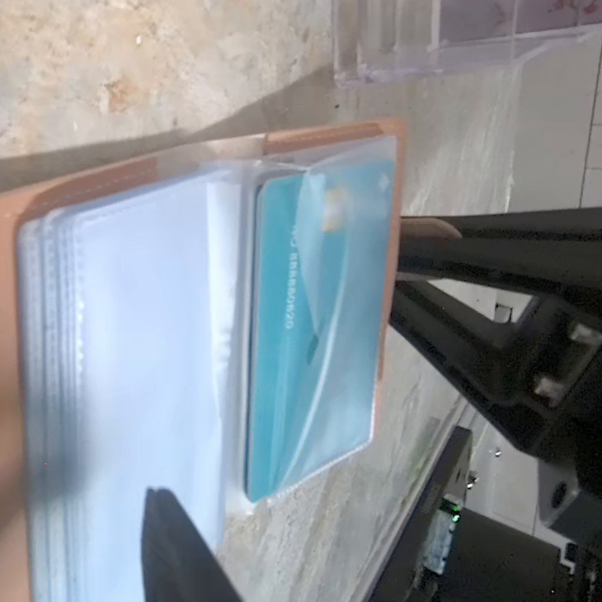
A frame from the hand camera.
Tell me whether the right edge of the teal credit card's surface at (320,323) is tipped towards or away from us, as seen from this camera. Away from us.
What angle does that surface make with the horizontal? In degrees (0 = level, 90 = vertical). 10°.
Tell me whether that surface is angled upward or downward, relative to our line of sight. Downward.
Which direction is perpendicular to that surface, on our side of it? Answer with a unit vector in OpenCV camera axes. (0.83, 0.27, -0.49)
